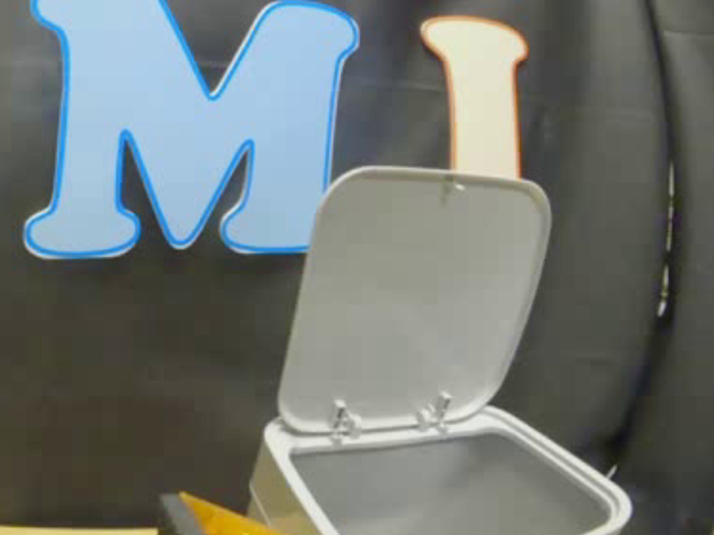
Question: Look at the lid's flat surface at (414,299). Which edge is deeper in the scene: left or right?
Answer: the right edge

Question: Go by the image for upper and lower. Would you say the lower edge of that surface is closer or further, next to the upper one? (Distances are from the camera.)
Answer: further

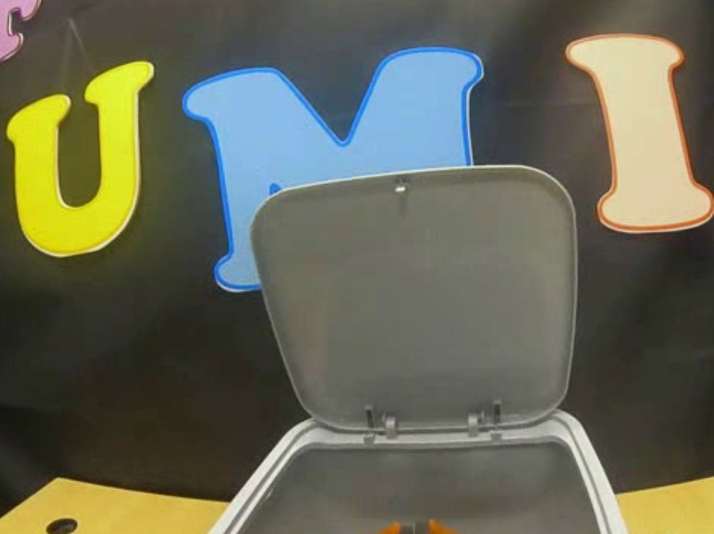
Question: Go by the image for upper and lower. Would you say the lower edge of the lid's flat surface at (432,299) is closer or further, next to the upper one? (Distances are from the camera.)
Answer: further

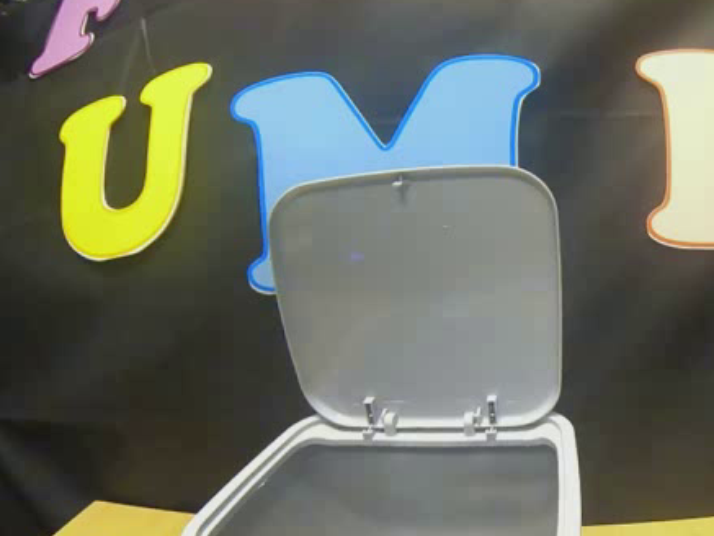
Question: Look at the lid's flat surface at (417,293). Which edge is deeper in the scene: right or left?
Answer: the left edge

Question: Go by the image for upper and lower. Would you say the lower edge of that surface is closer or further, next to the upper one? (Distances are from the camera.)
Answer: further

